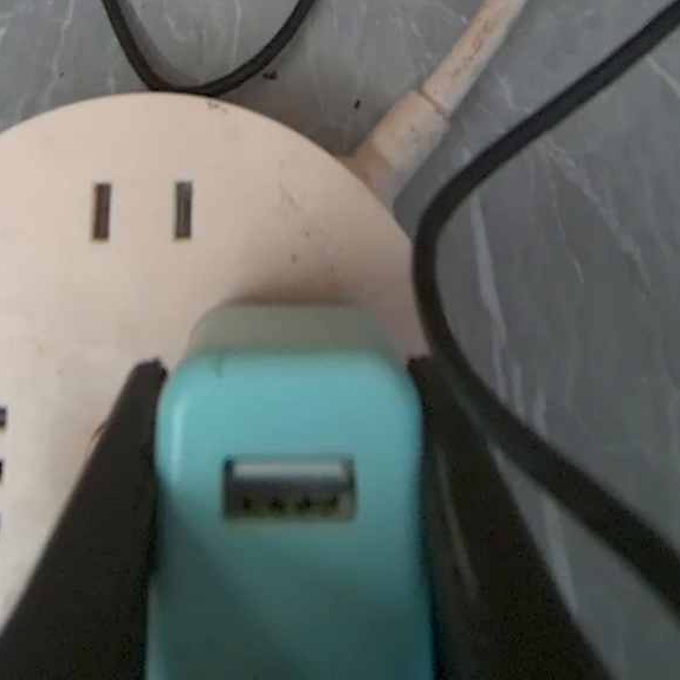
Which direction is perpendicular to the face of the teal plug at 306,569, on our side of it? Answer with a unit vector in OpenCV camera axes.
x=0.05, y=0.17, z=-0.98

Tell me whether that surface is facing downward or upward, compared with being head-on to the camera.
down

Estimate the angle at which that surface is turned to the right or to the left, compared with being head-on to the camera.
0°

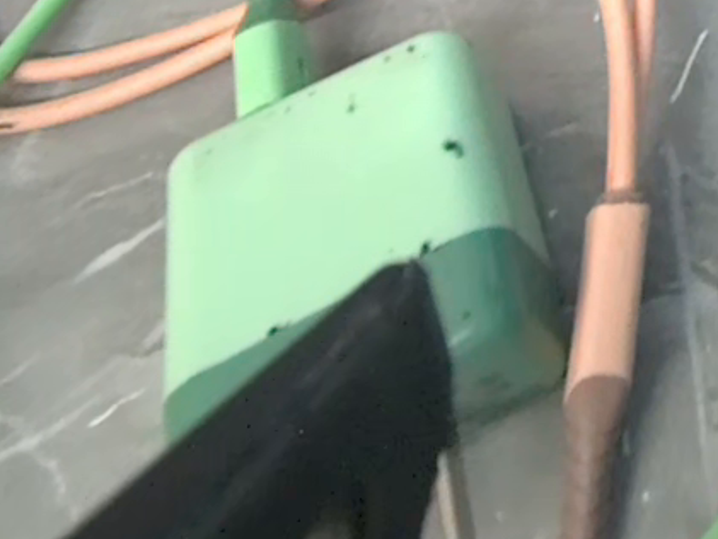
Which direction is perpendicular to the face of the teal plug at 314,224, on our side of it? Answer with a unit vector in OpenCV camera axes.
x=-0.42, y=-0.35, z=-0.84

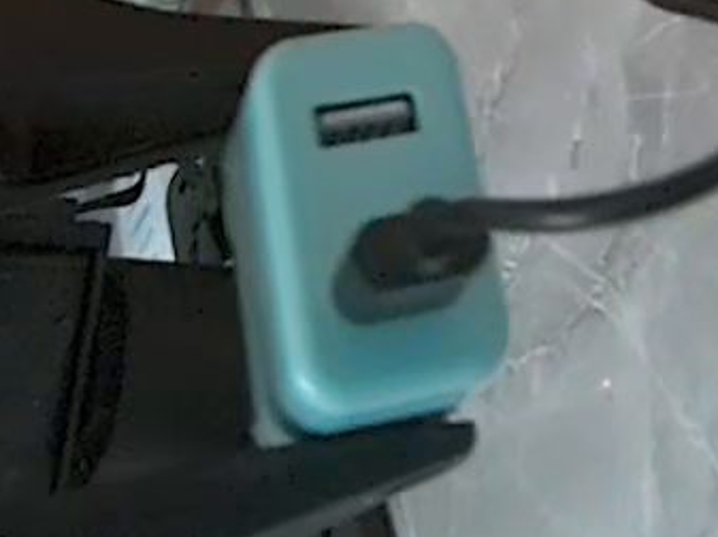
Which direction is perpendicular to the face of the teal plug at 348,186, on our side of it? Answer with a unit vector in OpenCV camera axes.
x=0.17, y=-0.23, z=-0.96

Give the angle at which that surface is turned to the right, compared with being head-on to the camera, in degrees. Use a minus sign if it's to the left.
10

